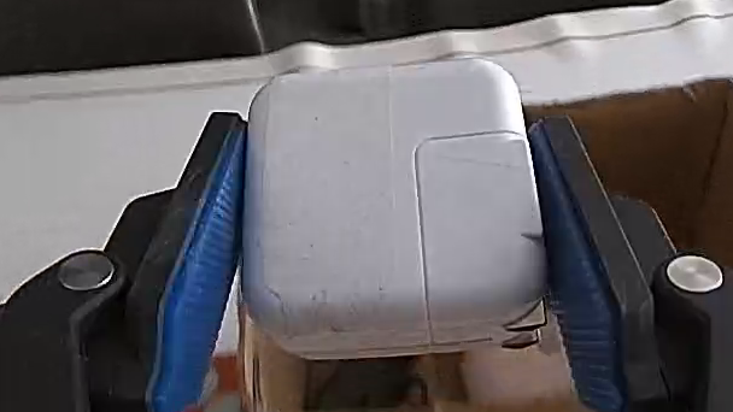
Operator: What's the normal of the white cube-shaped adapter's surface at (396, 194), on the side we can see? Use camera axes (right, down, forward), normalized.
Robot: x=-0.12, y=-0.40, z=-0.91
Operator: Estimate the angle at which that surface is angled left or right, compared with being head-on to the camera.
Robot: left by 6 deg
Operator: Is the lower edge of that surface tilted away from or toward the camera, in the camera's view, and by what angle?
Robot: toward by 24 deg
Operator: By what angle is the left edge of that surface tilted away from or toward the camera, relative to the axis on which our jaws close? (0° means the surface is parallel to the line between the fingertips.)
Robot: away by 7 deg
